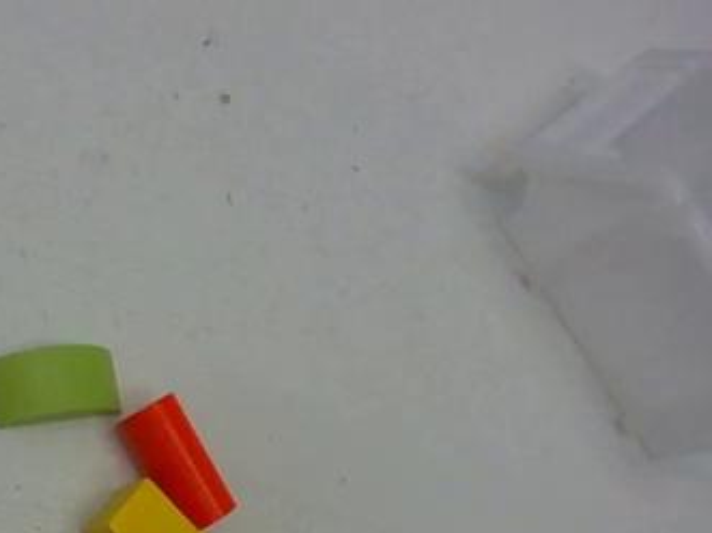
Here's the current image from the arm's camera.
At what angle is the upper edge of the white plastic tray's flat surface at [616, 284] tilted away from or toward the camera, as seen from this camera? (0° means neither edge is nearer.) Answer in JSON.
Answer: {"direction": "toward", "degrees": 30}
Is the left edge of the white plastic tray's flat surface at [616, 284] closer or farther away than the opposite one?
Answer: farther away
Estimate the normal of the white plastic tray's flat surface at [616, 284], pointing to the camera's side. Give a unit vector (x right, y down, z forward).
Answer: [-0.62, 0.45, -0.65]
